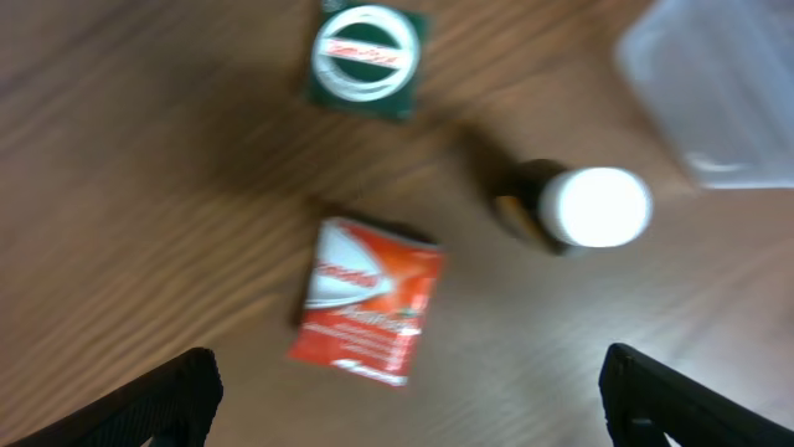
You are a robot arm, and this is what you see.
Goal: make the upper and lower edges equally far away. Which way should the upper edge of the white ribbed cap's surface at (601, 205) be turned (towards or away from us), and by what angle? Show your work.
Normal (right, down, forward): (-0.08, 0.06, -0.99)
Result: Turn it 2° away from us
